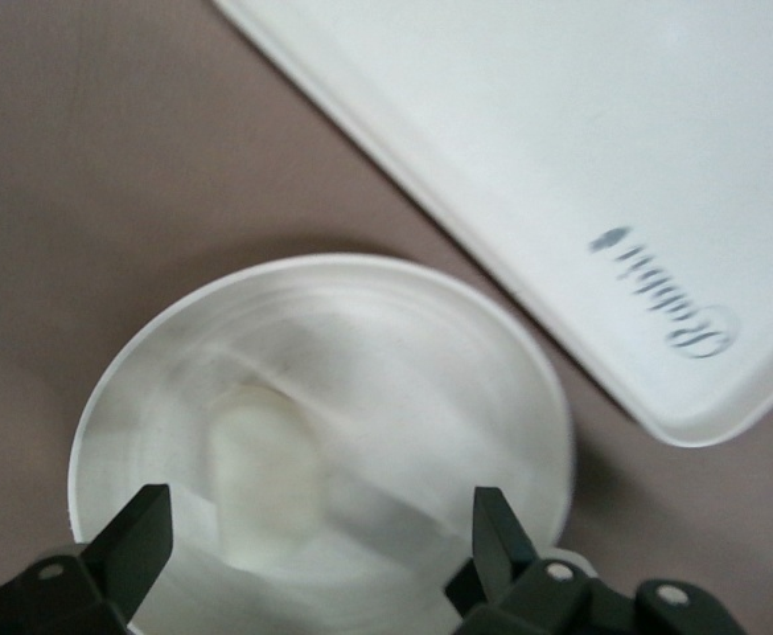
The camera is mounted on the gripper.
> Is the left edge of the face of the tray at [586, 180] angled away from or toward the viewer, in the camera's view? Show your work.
Normal (right, down, forward): (0.18, 0.27, -0.95)
Result: toward the viewer
